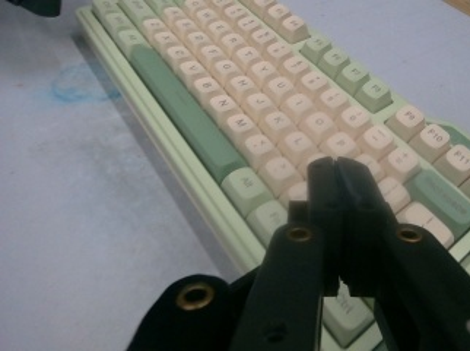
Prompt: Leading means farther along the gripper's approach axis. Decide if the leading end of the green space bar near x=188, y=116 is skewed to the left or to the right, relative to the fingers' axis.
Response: left

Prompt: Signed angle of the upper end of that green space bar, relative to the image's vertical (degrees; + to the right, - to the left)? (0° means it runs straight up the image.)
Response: -38

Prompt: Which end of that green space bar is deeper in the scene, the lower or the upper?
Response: upper

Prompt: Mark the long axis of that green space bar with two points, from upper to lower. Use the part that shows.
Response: x=134, y=47 and x=233, y=175

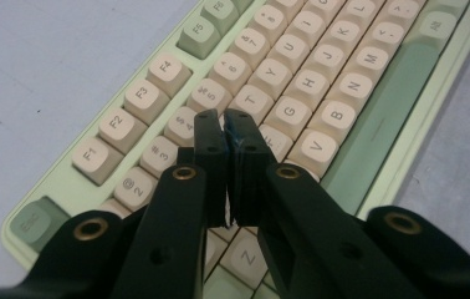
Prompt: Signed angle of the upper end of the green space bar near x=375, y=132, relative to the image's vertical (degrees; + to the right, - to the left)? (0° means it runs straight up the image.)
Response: 28

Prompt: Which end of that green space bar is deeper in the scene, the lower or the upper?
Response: upper

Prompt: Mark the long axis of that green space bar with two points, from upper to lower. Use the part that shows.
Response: x=422, y=44 and x=335, y=206

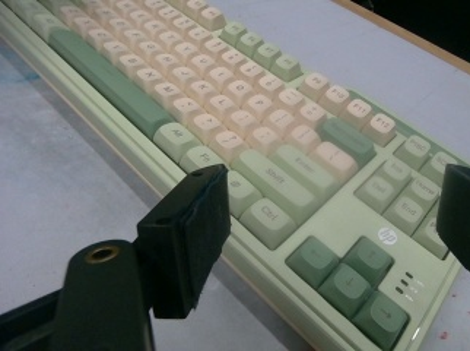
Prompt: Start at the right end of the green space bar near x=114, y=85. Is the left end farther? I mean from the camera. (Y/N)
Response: Y

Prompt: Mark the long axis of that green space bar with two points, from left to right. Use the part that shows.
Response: x=53, y=31 and x=162, y=130

